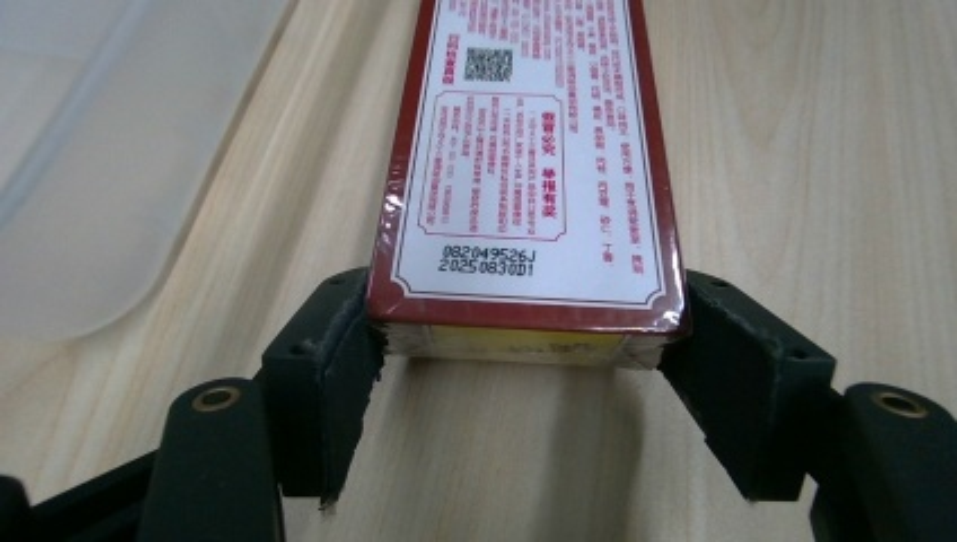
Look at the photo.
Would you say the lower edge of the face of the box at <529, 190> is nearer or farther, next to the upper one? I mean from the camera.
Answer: nearer
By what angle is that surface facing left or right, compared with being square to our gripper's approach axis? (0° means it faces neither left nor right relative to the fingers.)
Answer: 2° left
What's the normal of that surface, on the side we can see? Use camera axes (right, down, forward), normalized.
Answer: x=-0.02, y=-0.42, z=-0.91
